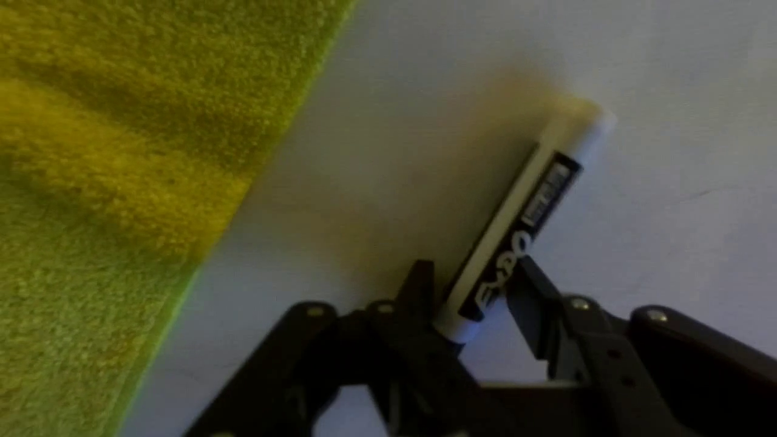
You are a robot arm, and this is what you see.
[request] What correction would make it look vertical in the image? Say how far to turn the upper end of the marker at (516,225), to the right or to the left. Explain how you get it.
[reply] Ends: upper (595,104); lower (443,336)
Result: Turn it to the left by 33°.
